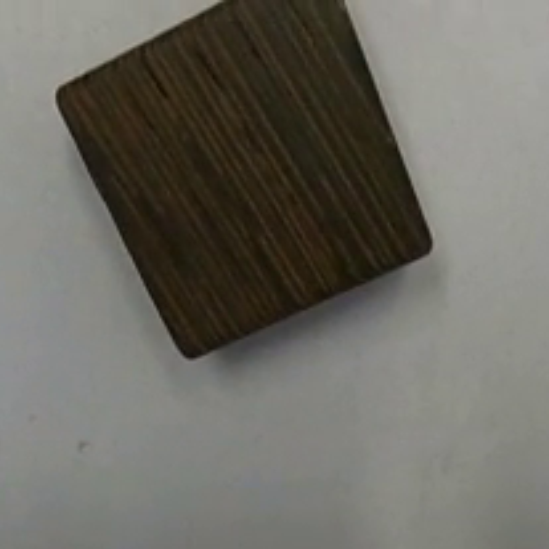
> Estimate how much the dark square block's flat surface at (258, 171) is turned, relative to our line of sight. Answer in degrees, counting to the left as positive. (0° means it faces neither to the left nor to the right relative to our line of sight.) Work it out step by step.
Normal (right, down, forward): x=-0.01, y=0.15, z=-0.99
Result: 2
